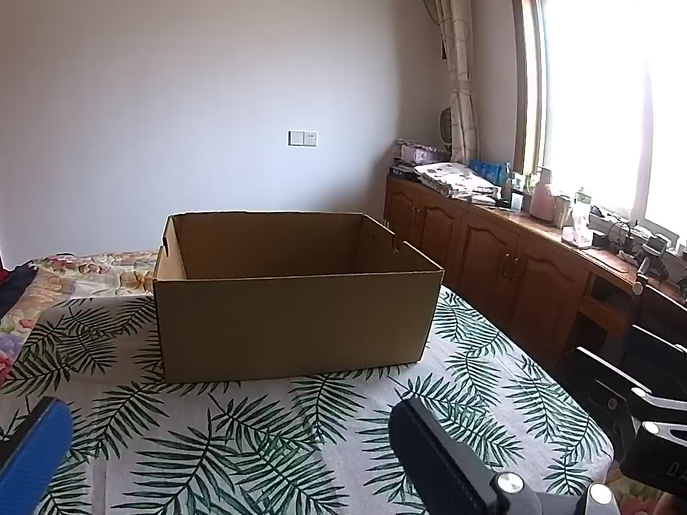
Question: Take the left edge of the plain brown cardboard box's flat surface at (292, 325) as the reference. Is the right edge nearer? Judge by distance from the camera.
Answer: No

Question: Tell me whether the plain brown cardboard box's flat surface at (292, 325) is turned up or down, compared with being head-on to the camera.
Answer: Down

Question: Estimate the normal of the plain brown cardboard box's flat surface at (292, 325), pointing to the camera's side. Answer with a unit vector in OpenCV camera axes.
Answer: x=0.35, y=0.40, z=-0.84

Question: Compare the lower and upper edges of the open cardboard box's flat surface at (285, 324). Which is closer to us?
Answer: Upper

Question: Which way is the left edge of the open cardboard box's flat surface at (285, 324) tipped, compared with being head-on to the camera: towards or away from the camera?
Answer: Towards

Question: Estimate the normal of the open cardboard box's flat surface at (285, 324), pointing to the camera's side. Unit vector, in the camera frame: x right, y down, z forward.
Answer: x=0.35, y=0.40, z=-0.84

